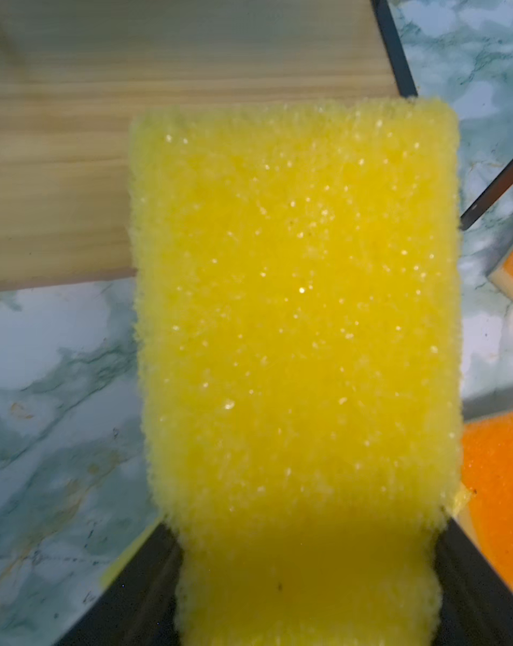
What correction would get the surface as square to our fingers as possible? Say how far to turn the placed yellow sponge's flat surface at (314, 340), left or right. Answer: 0 degrees
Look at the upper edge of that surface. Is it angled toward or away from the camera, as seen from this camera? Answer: toward
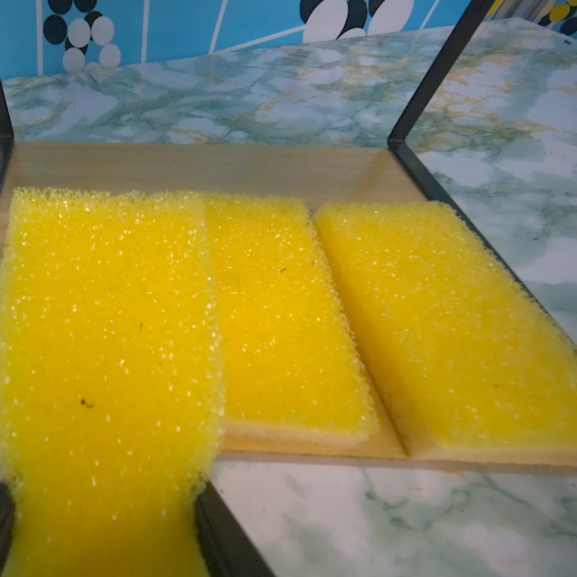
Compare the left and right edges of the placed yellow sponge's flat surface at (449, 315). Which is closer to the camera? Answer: left
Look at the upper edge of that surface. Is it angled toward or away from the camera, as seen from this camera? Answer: away
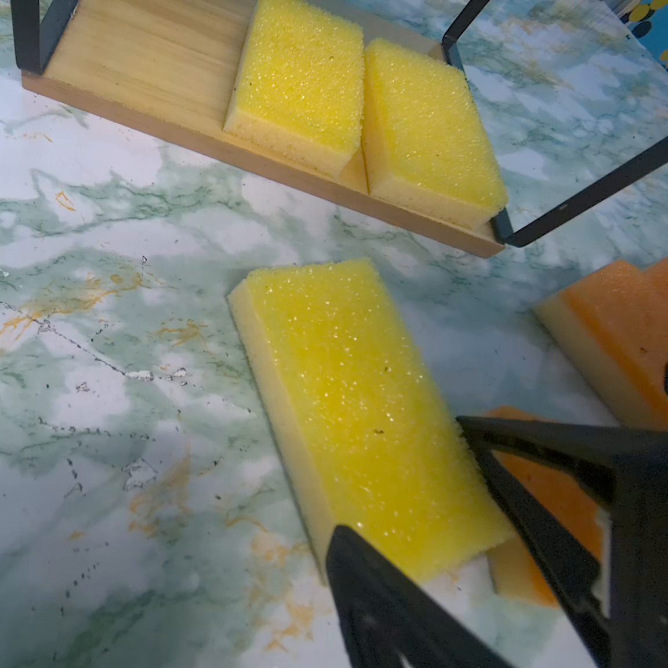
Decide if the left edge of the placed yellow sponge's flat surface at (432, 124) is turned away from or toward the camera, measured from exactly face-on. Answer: toward
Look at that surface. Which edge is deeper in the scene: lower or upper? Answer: upper
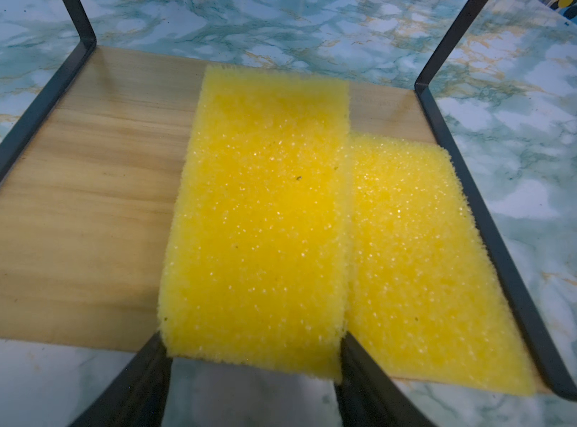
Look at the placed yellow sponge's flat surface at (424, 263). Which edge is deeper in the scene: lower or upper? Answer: upper
